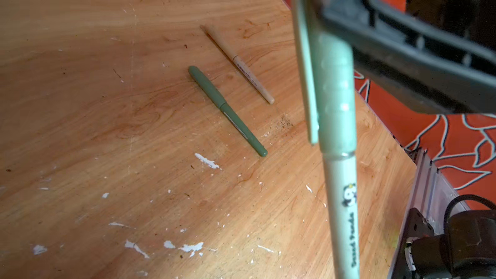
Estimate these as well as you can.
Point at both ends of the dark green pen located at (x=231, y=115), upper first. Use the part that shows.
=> (x=190, y=65) and (x=265, y=155)
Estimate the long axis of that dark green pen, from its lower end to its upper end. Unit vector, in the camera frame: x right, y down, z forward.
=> [-0.65, -0.74, 0.20]
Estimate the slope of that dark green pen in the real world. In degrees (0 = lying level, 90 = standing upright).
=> 1°
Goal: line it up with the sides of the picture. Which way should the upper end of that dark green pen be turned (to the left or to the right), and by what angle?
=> Turn it to the right by 40°
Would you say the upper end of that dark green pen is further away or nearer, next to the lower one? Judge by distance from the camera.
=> Further away
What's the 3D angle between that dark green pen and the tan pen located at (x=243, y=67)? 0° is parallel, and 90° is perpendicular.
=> 2°
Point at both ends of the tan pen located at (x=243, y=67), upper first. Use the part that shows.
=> (x=206, y=25) and (x=273, y=103)
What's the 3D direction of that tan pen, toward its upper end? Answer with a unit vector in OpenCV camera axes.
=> [-0.67, -0.72, 0.19]
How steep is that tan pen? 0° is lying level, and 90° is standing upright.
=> 0°
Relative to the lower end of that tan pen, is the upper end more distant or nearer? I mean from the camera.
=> More distant
